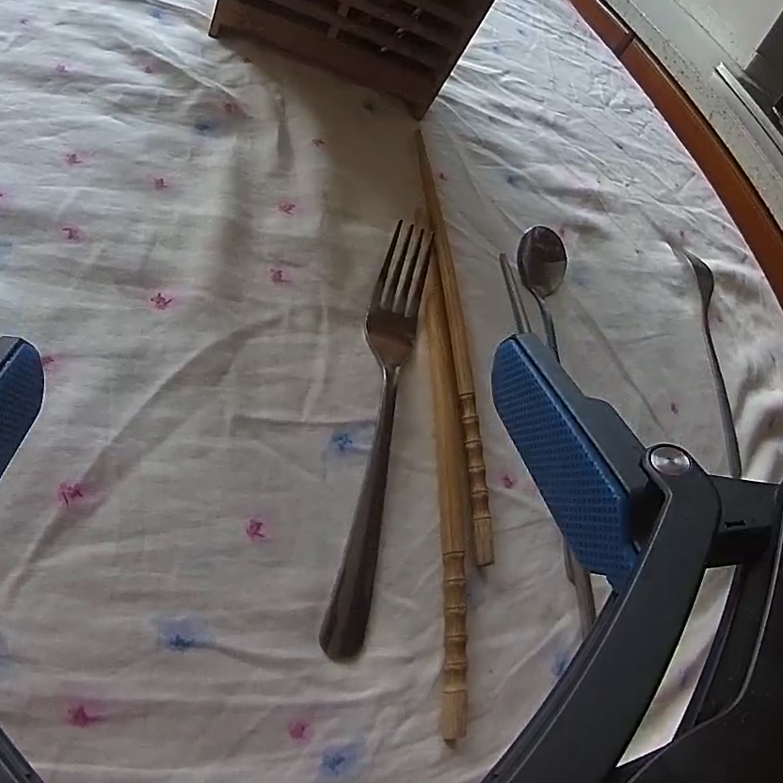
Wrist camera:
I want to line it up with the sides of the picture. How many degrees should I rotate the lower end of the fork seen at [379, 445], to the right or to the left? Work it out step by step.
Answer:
Ends: lower [339, 662]; upper [404, 221]
Result: Turn it right by 8 deg
